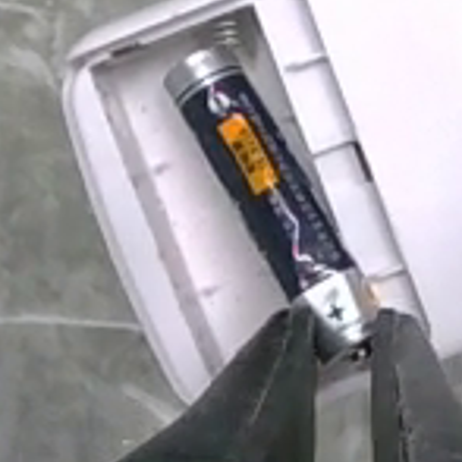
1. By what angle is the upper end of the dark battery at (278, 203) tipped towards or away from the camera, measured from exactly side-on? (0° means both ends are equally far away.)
5 degrees away from the camera
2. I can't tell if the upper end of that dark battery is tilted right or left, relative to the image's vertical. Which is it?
Left
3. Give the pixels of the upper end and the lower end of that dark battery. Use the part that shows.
(191, 54) and (365, 350)
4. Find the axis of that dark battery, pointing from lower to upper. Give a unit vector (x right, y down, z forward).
(-0.50, -0.86, 0.09)
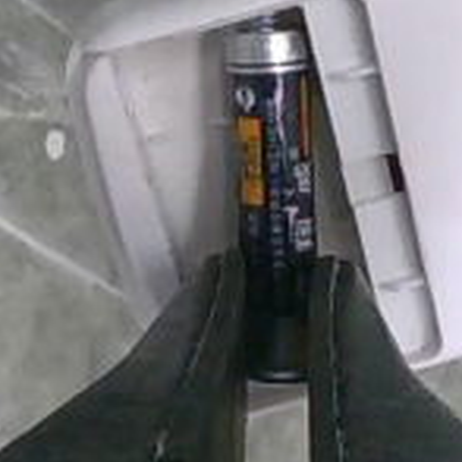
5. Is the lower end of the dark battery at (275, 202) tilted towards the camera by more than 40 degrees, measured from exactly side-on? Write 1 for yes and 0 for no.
0
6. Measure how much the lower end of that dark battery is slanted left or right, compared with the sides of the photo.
3 degrees right
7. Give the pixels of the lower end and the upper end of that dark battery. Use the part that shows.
(284, 382) and (265, 23)
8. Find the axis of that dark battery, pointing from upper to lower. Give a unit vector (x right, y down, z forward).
(0.06, 0.94, 0.34)
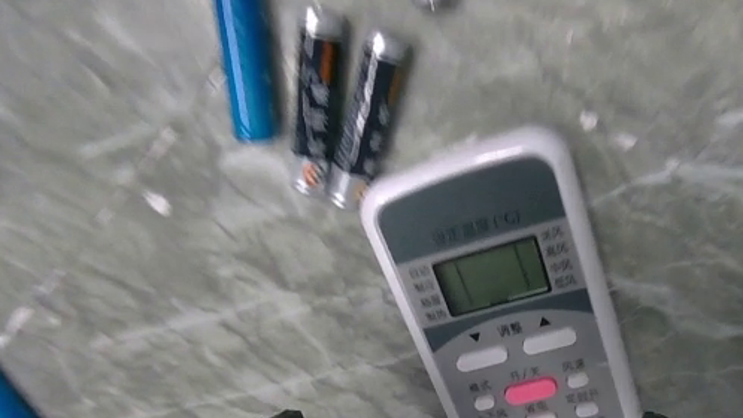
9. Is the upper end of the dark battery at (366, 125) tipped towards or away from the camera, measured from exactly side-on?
Towards the camera
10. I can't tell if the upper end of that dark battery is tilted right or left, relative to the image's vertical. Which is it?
Right
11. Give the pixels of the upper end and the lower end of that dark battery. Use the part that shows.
(392, 37) and (342, 208)
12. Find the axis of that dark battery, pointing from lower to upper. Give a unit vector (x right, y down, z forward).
(0.30, -0.90, -0.32)
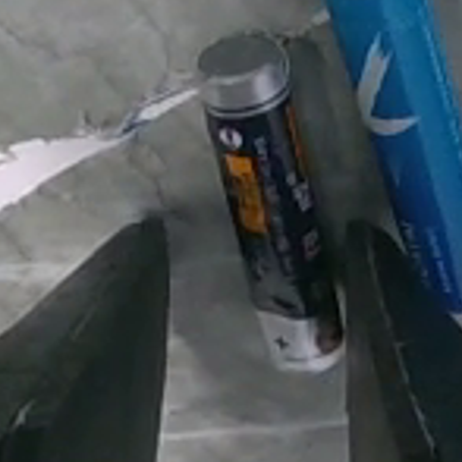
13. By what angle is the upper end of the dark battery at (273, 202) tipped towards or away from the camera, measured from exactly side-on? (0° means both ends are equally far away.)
36 degrees towards the camera
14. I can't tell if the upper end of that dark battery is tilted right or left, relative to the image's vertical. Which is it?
Left
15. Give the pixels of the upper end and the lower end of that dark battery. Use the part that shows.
(235, 35) and (311, 372)
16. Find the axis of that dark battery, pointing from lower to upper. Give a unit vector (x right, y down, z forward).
(-0.20, -0.78, -0.59)
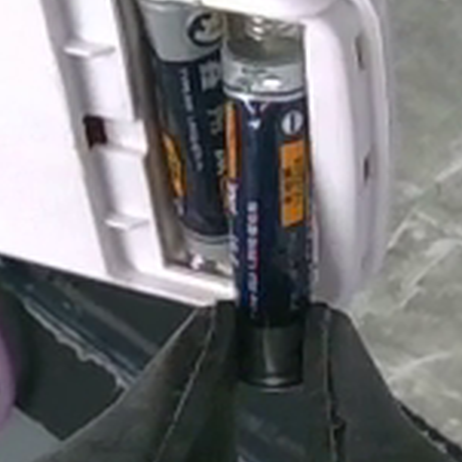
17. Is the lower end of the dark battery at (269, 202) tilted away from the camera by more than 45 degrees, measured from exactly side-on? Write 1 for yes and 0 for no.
0
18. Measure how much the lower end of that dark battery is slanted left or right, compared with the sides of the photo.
3 degrees right
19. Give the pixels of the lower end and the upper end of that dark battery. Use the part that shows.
(278, 386) and (260, 19)
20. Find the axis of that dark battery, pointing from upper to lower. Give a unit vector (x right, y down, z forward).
(0.06, 0.88, 0.47)
